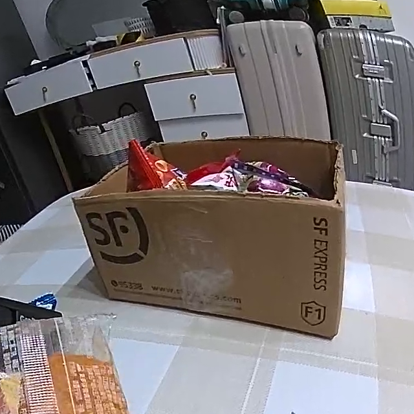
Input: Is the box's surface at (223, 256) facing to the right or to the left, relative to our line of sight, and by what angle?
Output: left by 22°
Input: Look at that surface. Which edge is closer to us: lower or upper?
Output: upper
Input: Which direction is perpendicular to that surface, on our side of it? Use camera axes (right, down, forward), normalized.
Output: x=-0.34, y=0.40, z=-0.85
